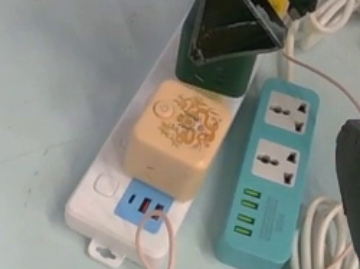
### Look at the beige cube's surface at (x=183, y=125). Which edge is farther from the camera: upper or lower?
Upper

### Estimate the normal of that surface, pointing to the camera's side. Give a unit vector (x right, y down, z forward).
(0.17, -0.46, -0.87)

